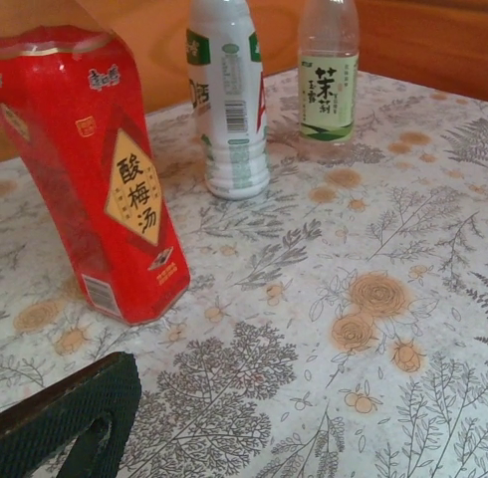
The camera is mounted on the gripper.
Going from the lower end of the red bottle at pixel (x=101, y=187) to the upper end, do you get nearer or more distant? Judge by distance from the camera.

nearer

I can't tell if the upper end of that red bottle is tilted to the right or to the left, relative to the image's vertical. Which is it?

left

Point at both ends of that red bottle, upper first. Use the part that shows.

(x=40, y=27) and (x=151, y=320)

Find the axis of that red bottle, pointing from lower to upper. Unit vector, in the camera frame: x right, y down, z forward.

x=-0.12, y=-0.81, z=-0.57

